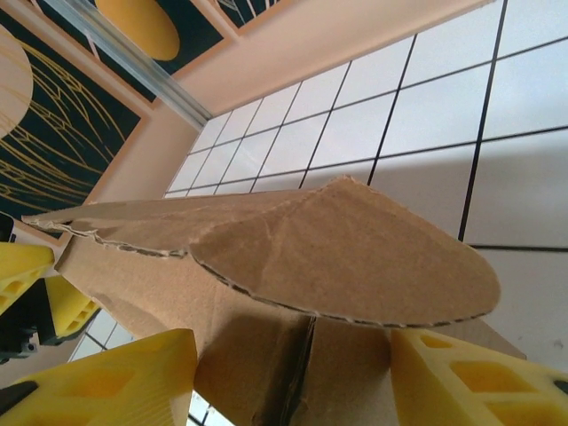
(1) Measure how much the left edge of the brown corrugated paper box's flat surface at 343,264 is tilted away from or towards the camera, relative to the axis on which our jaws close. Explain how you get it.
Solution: Normal (right, down, forward): x=0.02, y=-0.70, z=-0.71
Line between the fingertips: x=1.00, y=-0.02, z=-0.01
Result: 3° towards
